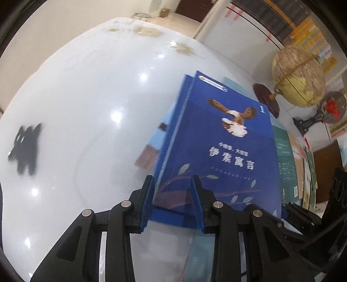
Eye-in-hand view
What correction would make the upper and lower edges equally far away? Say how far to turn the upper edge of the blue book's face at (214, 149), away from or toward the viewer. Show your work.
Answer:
Normal (right, down, forward): (0.23, -0.41, -0.88)
Result: turn it 24° toward the viewer
